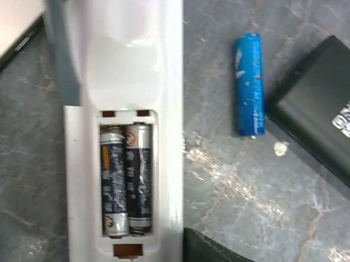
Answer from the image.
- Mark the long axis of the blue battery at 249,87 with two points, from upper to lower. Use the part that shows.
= 246,33 and 252,137
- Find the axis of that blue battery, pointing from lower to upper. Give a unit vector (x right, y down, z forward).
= [-0.10, -0.99, 0.06]
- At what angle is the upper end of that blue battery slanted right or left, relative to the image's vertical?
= Left by 3 deg.
